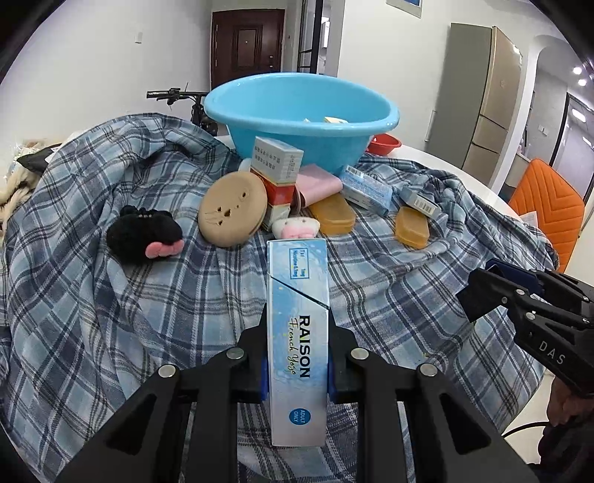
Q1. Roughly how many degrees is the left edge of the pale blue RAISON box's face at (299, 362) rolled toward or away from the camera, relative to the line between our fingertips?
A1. 1 deg toward

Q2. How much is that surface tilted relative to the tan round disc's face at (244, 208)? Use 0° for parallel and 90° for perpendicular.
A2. 18 deg

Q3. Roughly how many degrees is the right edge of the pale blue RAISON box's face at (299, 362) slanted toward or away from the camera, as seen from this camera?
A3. 3 deg away

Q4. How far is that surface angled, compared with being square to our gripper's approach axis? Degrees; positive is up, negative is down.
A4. 25

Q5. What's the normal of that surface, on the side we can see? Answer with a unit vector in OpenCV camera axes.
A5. [0.04, -0.20, -0.98]

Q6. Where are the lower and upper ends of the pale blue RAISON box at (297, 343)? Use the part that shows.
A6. (295, 446) and (299, 238)

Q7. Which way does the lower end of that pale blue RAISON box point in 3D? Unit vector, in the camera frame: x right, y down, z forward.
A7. [-0.01, 0.98, -0.21]

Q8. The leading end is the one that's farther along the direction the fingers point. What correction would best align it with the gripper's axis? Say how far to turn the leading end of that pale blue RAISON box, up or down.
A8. turn it 65 deg down

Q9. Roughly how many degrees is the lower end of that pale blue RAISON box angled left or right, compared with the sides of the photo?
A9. 1 deg left

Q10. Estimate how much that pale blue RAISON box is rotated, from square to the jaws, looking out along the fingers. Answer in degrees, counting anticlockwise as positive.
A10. -1

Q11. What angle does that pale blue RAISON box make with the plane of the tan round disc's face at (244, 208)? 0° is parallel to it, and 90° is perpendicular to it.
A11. 3 deg

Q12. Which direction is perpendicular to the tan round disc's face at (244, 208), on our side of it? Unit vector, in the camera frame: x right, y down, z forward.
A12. [-0.26, -0.26, -0.93]

